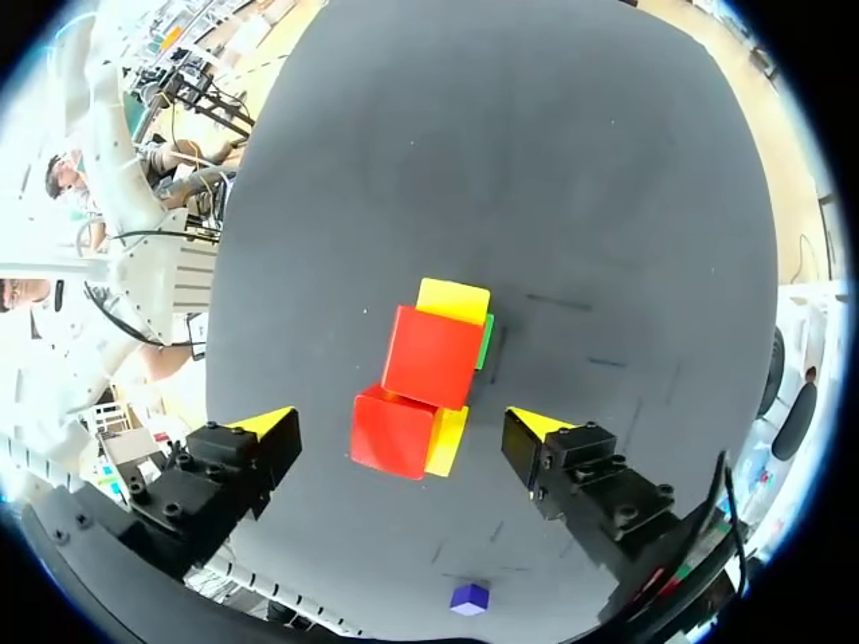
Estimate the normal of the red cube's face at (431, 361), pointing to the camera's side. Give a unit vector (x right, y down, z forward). x=-0.15, y=0.06, z=-0.99
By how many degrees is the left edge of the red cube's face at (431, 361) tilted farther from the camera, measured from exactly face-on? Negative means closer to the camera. 8
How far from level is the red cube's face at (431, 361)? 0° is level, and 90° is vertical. 4°.
